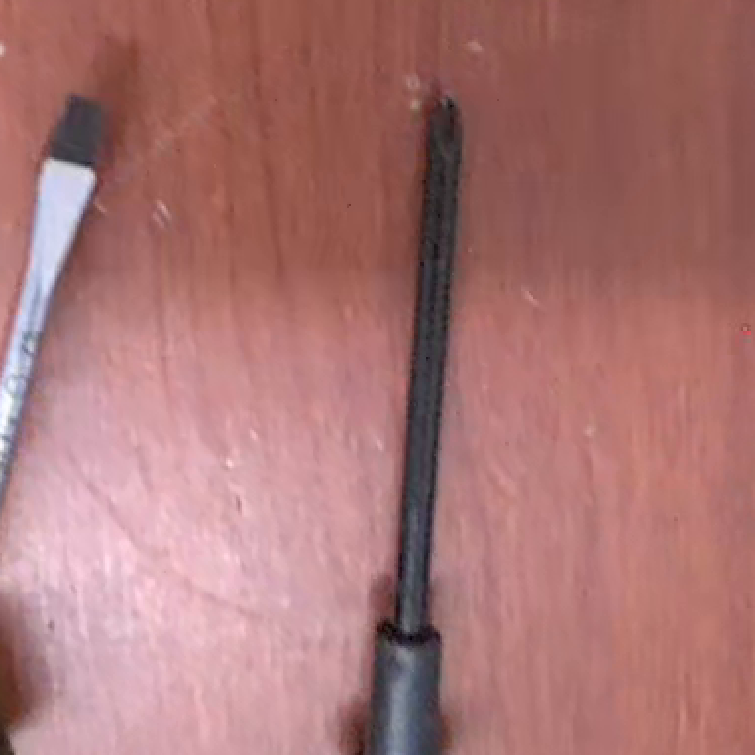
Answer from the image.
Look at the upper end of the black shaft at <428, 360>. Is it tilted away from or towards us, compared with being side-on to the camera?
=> Towards
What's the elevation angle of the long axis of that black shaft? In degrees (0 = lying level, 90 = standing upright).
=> 0°
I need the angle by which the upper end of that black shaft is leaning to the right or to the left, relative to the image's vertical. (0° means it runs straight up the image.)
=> Right by 4°
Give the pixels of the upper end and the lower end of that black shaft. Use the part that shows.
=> <447, 98> and <408, 635>
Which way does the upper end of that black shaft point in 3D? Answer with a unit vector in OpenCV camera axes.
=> [0.08, -0.96, -0.27]
